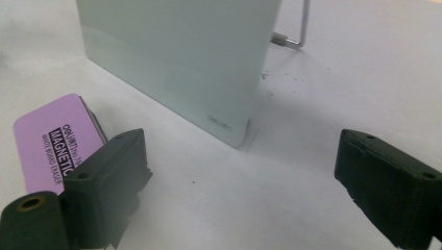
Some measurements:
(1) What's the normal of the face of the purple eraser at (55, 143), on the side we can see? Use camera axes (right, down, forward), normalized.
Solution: (-0.08, -0.58, -0.81)
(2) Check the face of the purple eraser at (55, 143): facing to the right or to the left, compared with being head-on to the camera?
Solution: Left.
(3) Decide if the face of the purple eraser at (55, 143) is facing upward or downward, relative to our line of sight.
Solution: Up.
